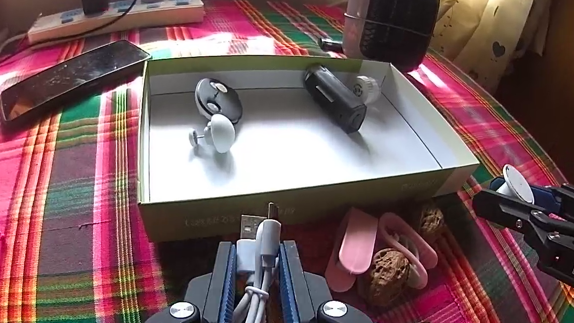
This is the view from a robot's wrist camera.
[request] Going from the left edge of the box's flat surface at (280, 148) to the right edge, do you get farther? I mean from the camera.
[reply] yes
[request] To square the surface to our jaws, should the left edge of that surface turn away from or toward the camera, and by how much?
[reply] turn it away from the camera by 7°
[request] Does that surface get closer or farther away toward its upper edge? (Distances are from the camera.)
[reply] farther away
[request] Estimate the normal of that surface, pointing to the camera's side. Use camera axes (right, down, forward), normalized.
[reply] x=0.20, y=-0.68, z=-0.70
